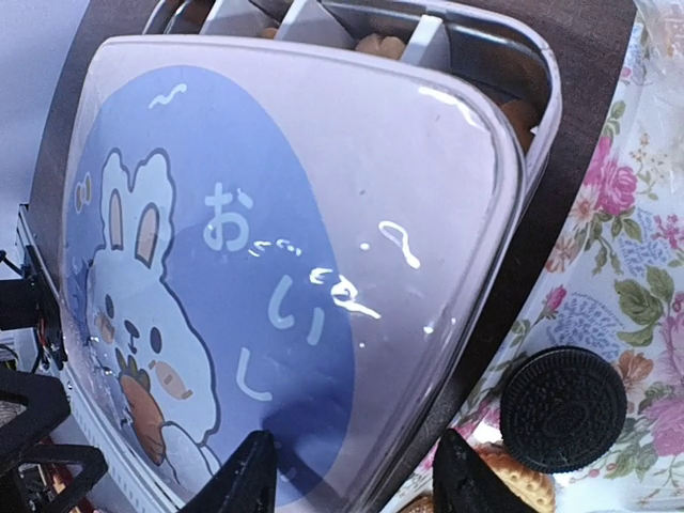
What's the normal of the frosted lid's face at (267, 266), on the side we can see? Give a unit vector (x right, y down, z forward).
(-0.44, 0.12, -0.89)
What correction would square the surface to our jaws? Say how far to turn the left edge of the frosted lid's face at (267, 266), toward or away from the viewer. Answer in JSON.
{"turn": "toward", "degrees": 25}
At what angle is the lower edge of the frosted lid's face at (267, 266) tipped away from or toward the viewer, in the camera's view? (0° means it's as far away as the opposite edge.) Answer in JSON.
{"direction": "away", "degrees": 10}
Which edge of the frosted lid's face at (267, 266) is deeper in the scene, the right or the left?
Left.
